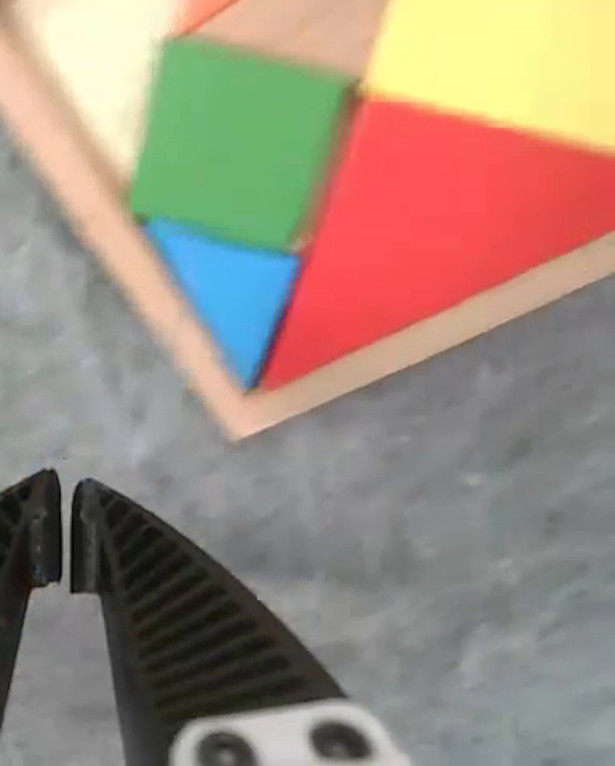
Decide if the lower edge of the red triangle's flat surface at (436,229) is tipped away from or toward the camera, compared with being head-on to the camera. away
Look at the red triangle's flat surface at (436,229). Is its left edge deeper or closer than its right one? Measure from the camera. closer
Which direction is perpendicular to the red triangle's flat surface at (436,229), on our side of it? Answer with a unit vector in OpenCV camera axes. [0.14, 0.53, -0.84]
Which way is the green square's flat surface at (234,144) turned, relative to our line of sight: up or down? down
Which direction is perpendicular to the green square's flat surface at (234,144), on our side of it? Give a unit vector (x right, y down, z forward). [0.12, 0.51, -0.85]
